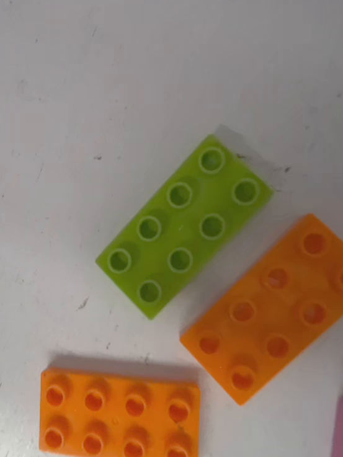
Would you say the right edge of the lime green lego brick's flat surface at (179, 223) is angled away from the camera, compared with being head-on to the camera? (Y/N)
Y
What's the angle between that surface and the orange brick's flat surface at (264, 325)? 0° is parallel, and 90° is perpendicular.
3°
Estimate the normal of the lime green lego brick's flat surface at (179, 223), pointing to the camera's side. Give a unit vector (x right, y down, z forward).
(0.12, -0.03, -0.99)
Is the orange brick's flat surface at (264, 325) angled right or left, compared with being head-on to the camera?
right
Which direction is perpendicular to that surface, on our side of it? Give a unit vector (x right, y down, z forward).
(0.08, -0.05, -1.00)
